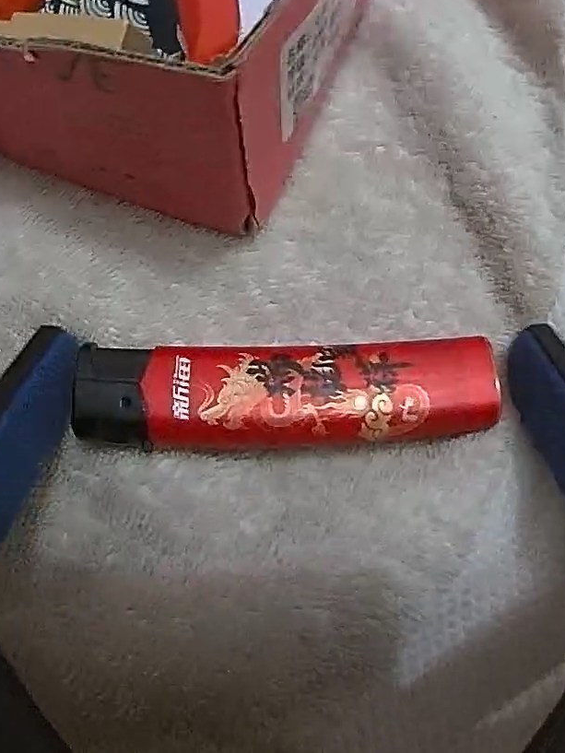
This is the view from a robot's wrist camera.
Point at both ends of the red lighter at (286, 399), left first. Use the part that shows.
(72, 396) and (499, 381)
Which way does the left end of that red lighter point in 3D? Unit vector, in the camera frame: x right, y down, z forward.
[-1.00, 0.04, 0.00]
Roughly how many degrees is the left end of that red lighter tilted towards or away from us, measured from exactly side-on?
towards us by 1°
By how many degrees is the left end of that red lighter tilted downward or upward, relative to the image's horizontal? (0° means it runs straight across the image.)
downward by 2°
